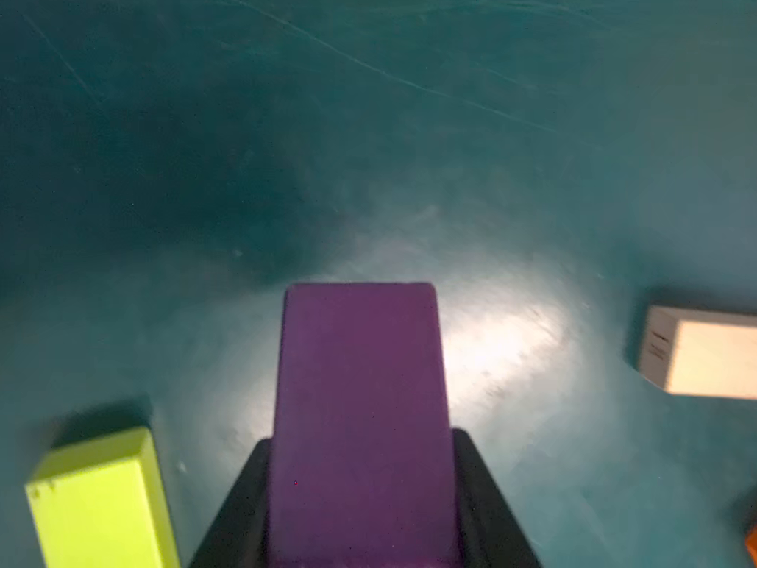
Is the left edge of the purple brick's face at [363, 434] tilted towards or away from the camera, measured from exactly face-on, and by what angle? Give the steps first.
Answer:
Normal (right, down, forward): (0.10, -0.39, -0.92)
Result: 4° towards.
